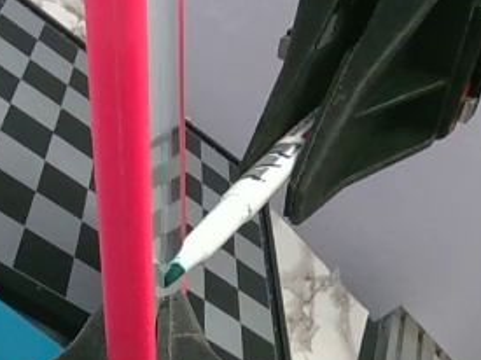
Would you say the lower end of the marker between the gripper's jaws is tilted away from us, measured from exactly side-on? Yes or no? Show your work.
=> Ends: lower (164,284); upper (322,115)
Axis, upper to lower (right, down, forward): [-0.51, 0.53, -0.67]
Result: no
